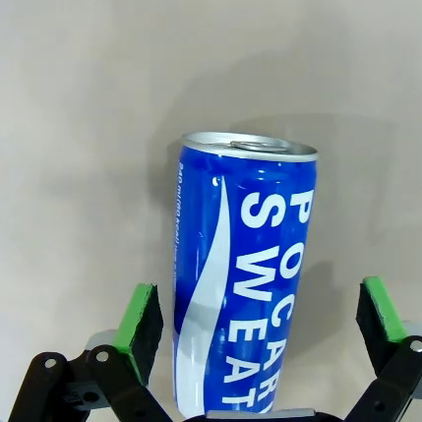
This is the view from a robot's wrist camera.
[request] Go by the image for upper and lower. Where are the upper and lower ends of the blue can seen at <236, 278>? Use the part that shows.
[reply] <244, 134> and <231, 421>
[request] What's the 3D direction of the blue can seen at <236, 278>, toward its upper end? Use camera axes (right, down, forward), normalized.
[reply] x=0.03, y=-0.95, z=-0.31
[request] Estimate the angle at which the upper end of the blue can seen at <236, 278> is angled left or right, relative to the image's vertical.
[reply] Right by 3 degrees
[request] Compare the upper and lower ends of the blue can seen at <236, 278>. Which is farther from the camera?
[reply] Lower
